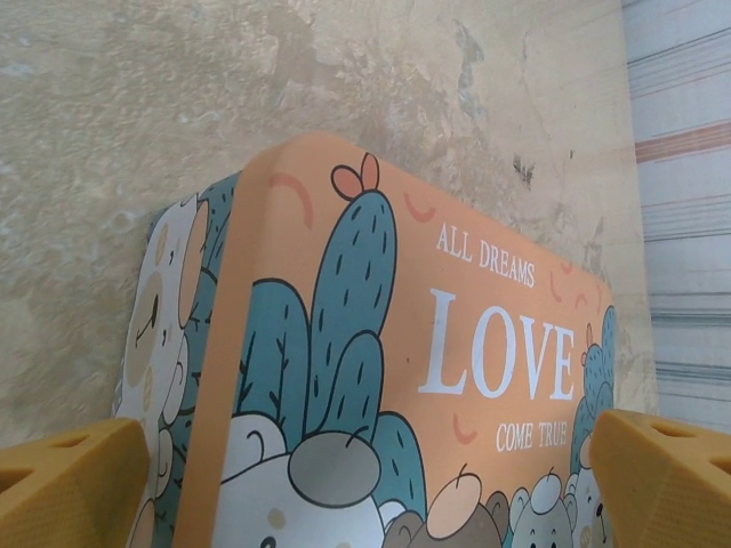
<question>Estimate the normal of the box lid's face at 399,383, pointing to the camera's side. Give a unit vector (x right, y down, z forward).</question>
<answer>[0.70, -0.08, -0.71]</answer>
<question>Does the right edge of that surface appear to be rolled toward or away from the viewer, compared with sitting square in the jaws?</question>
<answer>away</answer>
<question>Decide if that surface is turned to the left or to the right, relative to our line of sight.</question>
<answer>right</answer>
